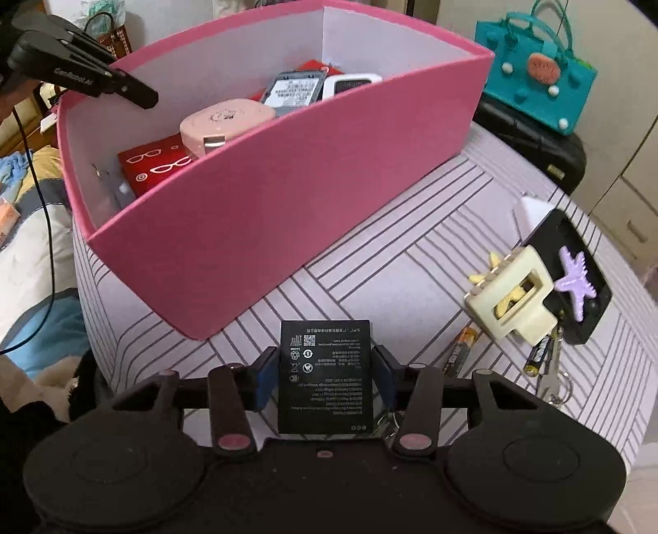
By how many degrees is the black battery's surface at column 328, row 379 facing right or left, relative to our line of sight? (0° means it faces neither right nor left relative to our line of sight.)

3 deg left

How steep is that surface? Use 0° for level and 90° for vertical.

5 deg

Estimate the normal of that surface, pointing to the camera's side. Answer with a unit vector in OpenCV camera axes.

[-0.05, -0.48, -0.88]

